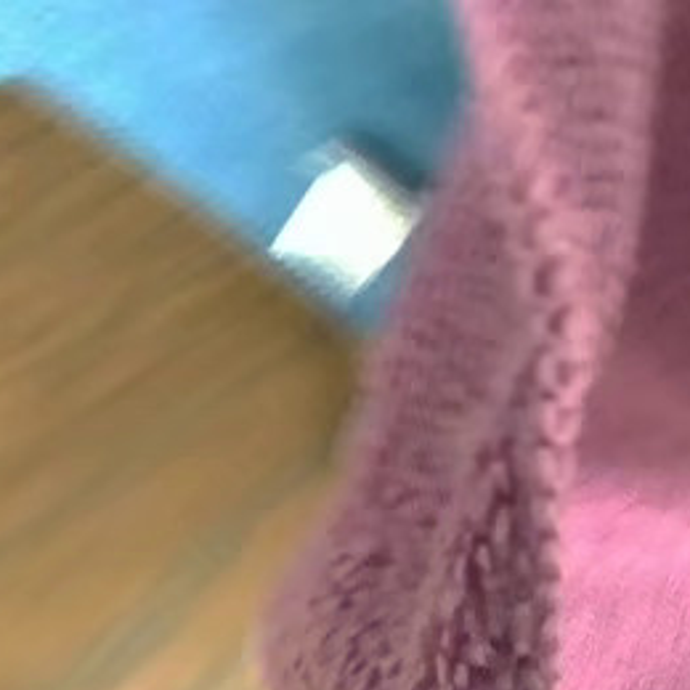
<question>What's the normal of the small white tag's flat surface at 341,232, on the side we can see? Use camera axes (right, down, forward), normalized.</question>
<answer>x=-0.50, y=0.32, z=-0.80</answer>
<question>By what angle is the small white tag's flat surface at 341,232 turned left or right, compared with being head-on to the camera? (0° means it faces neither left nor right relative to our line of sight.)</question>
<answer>31 degrees left</answer>
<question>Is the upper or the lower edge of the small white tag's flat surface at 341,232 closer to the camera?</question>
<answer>the upper edge</answer>
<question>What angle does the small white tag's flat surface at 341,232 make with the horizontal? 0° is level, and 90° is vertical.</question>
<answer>36 degrees</answer>
